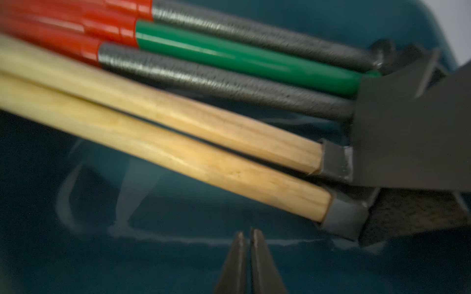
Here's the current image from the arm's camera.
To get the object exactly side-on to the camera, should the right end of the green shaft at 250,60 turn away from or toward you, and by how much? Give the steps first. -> Ends: right 358,87; left 135,32
Axis, left to right (right, down, forward): (0.98, 0.16, 0.09)
Result: turn it 7° toward me
